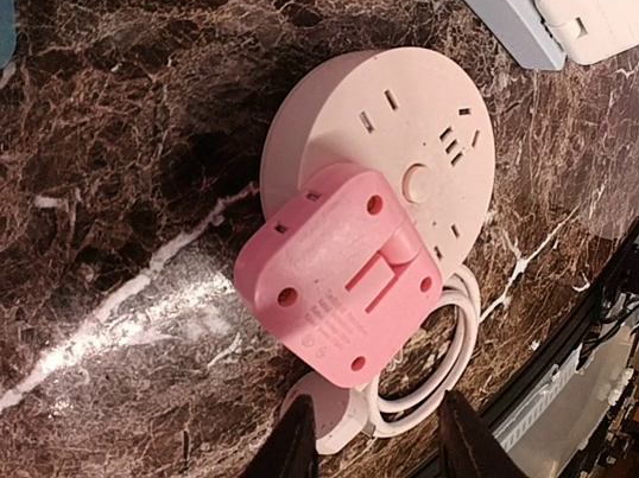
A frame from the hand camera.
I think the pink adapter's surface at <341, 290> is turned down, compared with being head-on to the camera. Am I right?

yes

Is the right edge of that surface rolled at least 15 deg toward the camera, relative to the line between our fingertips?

no

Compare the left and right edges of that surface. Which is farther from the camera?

right

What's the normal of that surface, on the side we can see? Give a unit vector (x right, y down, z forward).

[0.52, 0.28, -0.81]

